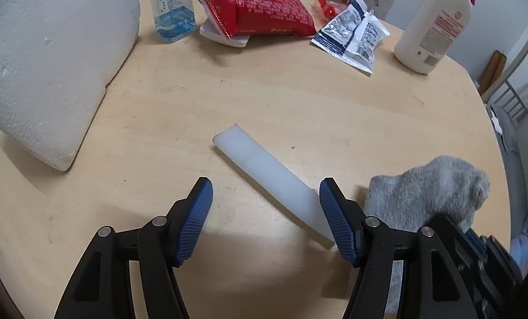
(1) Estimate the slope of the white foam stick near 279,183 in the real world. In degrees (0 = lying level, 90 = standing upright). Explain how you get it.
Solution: Ends: right 338,235; left 222,128
Axis, left to right (right, down, forward): [0.72, 0.68, -0.10]
Up: [0.11, -0.35, -0.93]
Result: 4 degrees.
